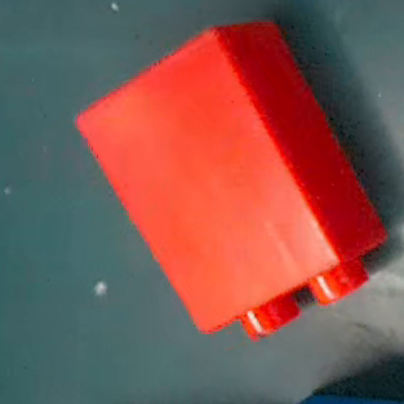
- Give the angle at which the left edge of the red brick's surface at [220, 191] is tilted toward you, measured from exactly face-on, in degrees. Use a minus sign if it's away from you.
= -37
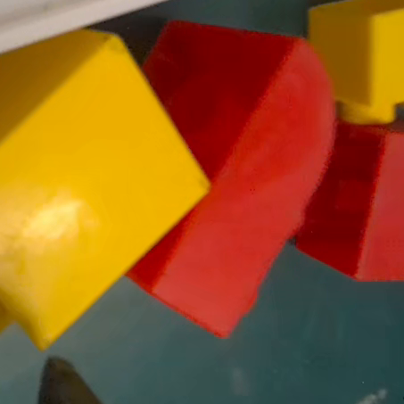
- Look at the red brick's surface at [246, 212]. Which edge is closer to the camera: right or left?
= Left.
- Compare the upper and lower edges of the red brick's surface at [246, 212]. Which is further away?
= Lower.
